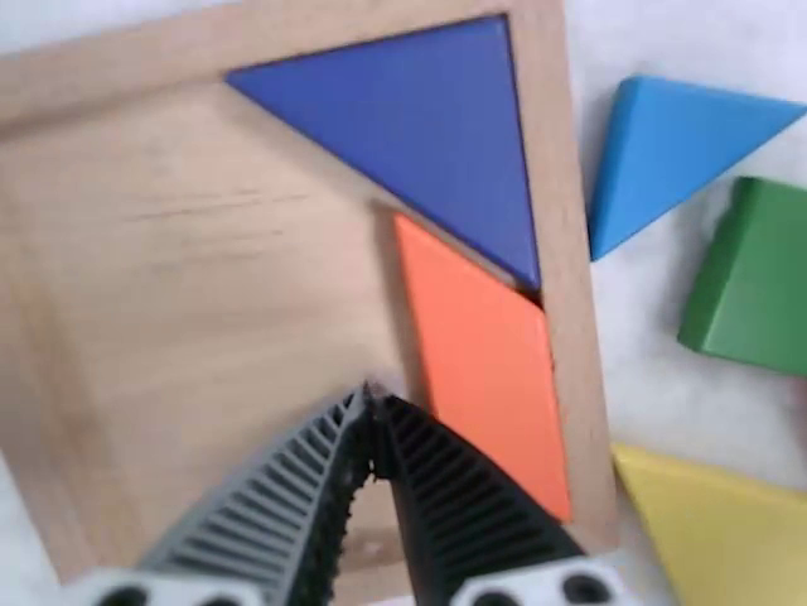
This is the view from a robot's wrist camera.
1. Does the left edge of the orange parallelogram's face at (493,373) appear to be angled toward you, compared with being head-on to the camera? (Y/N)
Y
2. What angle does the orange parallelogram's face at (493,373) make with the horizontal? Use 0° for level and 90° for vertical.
1°
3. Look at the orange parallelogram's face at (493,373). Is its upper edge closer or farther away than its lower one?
closer
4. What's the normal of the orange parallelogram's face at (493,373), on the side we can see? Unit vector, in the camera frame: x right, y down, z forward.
[0.09, 0.26, -0.96]
